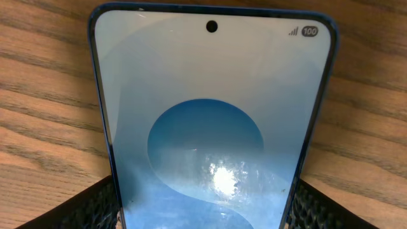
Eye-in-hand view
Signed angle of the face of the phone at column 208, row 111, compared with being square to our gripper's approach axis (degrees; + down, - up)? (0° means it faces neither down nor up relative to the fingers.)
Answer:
-3
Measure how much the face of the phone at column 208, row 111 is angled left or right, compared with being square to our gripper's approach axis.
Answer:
2° left.
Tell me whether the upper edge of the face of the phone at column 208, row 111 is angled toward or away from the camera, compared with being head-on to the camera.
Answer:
Toward the camera.
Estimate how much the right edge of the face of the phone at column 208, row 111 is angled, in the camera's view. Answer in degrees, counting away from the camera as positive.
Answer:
-1
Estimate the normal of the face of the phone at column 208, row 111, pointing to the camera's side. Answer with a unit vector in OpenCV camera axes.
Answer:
x=-0.04, y=0.40, z=-0.92
